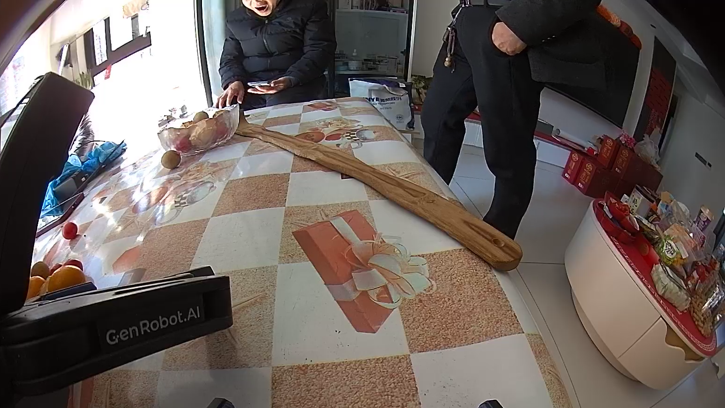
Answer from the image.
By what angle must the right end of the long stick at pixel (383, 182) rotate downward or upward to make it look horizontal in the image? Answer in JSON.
{"turn": "up", "degrees": 26}
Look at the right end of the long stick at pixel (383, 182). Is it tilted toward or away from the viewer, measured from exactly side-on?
toward
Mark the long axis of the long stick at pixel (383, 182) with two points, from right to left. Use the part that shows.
(518, 263) and (236, 126)
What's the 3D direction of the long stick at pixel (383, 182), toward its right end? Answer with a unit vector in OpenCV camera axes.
(0.65, 0.39, -0.65)
